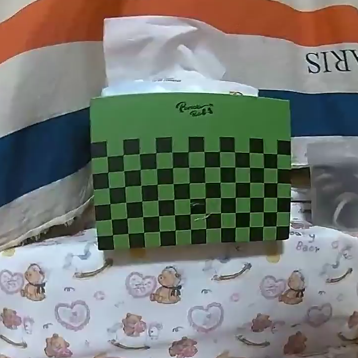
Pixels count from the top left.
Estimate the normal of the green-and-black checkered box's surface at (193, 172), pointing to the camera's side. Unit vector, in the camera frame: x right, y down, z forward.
[0.12, 0.02, -0.99]
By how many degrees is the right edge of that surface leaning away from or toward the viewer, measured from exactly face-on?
10 degrees away from the viewer
